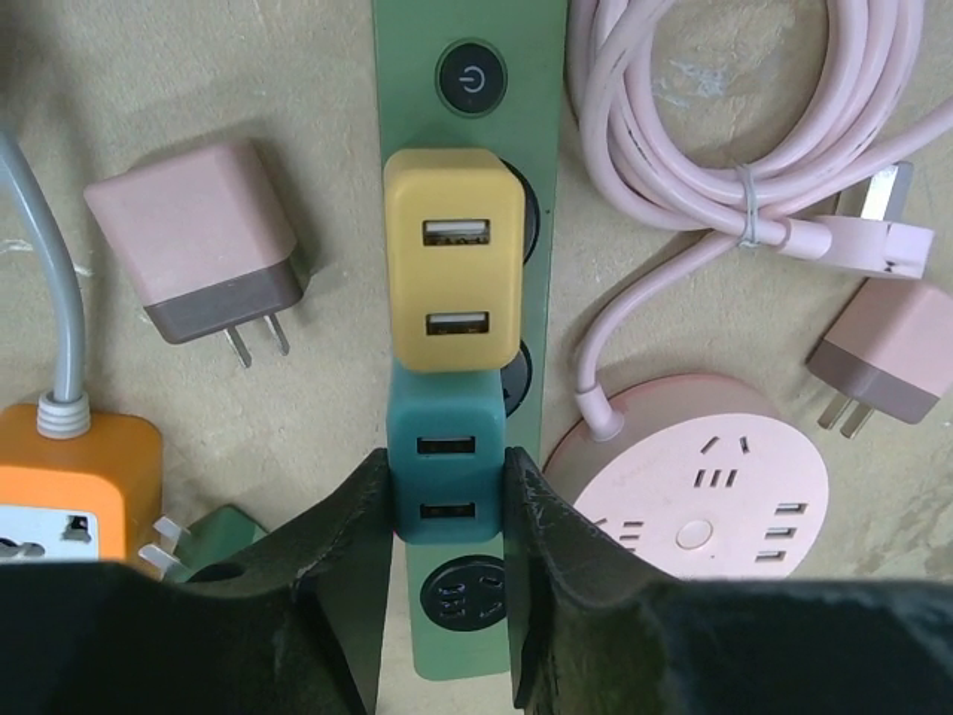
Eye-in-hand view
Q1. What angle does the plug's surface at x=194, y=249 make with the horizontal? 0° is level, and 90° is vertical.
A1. 3 deg

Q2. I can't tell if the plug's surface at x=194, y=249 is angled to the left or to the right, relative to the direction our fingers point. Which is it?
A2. Right

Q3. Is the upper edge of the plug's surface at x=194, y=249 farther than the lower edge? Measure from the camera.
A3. No

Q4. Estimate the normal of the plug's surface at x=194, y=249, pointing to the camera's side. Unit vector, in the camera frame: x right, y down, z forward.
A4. (0.14, 0.38, -0.91)

